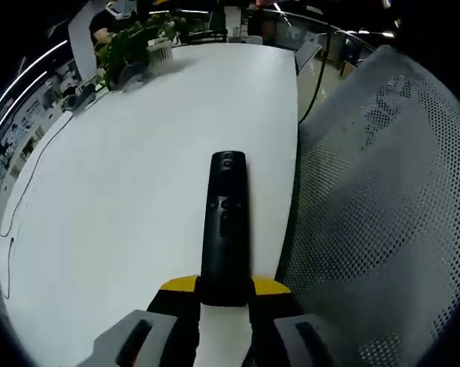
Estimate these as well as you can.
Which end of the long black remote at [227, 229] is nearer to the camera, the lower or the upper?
The lower end
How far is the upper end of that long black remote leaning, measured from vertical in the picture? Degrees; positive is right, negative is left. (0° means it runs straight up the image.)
2
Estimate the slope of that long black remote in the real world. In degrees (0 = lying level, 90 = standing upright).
3 degrees
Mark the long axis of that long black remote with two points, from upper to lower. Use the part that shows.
[229, 151] and [223, 306]
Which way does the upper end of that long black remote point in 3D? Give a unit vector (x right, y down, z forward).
[0.03, -0.86, 0.51]
